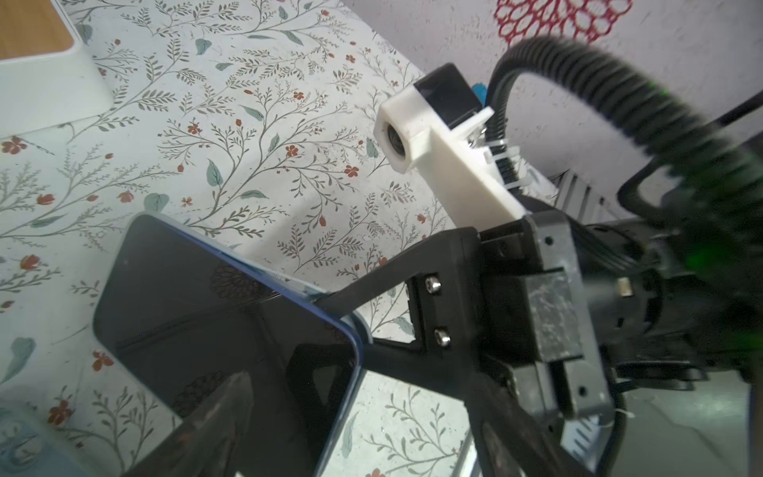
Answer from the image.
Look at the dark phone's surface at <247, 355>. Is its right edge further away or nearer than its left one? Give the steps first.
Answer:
Normal (right, down, forward): x=-0.11, y=-0.10, z=-0.99
Result: Nearer
